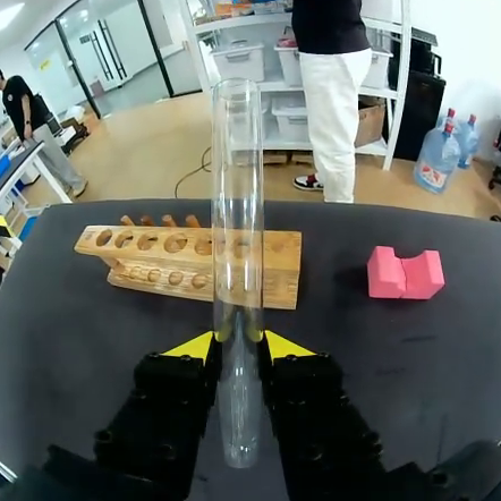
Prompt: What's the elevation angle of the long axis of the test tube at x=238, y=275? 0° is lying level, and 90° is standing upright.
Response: 31 degrees.

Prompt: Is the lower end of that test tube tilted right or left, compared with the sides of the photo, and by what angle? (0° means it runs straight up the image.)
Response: Right by 1 degree.

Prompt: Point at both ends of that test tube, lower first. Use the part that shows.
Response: x=242, y=467 and x=238, y=79

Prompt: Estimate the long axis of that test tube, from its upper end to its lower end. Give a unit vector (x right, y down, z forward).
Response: (0.01, 1.00, -0.05)

